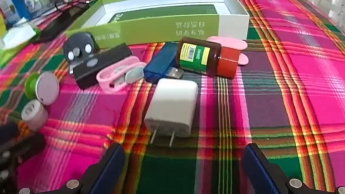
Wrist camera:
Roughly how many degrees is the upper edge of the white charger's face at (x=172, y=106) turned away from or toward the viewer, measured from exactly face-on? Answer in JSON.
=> {"direction": "away", "degrees": 37}
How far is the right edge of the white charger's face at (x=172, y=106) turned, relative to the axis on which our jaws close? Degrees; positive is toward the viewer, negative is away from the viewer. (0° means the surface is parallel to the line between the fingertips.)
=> 4
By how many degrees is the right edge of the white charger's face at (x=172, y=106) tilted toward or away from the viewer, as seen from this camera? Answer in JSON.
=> {"direction": "toward", "degrees": 7}
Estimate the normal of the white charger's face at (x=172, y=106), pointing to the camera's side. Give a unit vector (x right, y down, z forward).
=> [-0.10, -0.64, -0.76]
